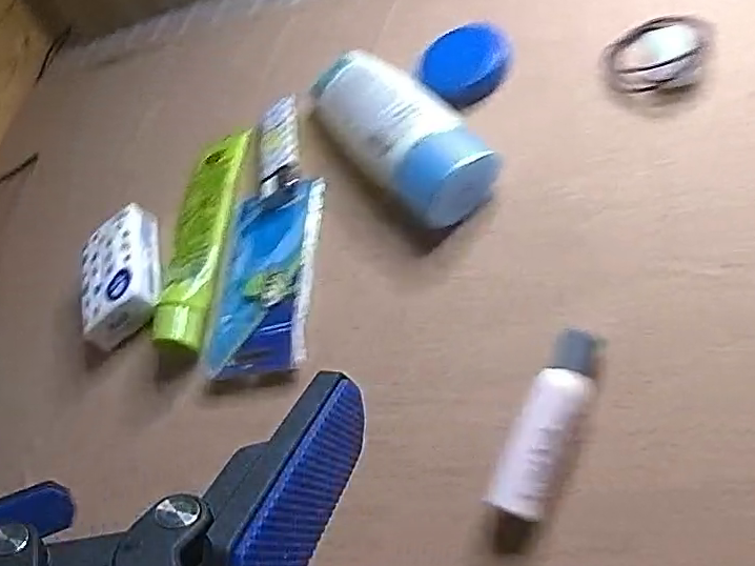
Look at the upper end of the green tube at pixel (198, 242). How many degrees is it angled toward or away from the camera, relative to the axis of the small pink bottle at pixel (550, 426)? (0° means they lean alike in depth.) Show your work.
Ends: upper (232, 124); lower (173, 362)
Axis, lower to upper (right, down, forward): x=0.03, y=-0.82, z=0.57
Other ends: upper (588, 333); lower (511, 518)
Other axis, lower to upper: x=0.47, y=-0.85, z=0.23
Result: away by 27°

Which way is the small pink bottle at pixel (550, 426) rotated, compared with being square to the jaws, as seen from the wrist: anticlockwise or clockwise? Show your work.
Ends: upper (588, 333); lower (511, 518)
Axis, lower to upper (right, down, forward): x=0.47, y=-0.85, z=0.23
Fingers: x=0.28, y=-0.36, z=0.89
Result: clockwise

